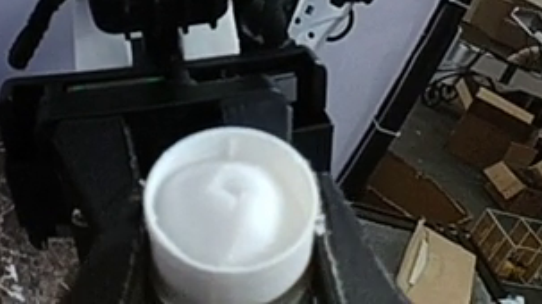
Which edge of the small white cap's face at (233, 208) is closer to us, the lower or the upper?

lower

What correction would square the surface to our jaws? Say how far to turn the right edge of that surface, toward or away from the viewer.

turn it toward the viewer by 2 degrees

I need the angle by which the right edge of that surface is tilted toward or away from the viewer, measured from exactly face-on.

away by 2 degrees

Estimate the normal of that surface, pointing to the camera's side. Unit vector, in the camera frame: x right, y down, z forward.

[0.09, -0.27, -0.96]

